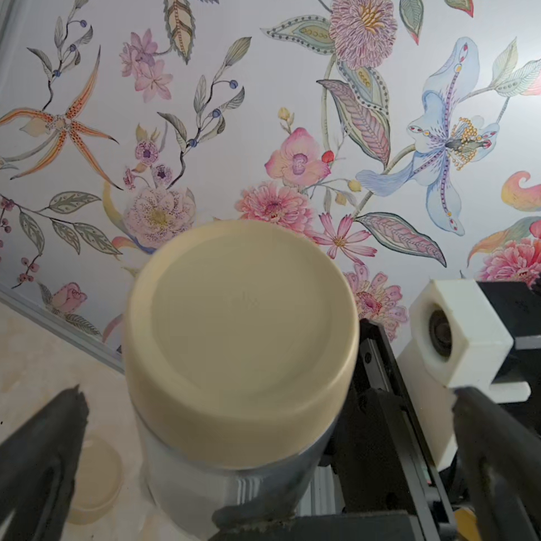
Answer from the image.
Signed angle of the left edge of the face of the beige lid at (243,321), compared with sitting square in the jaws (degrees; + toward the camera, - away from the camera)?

5

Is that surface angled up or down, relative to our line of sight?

up

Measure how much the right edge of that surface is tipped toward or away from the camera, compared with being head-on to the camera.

1° away from the camera

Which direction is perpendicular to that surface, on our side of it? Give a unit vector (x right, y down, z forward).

x=0.07, y=-0.58, z=-0.81

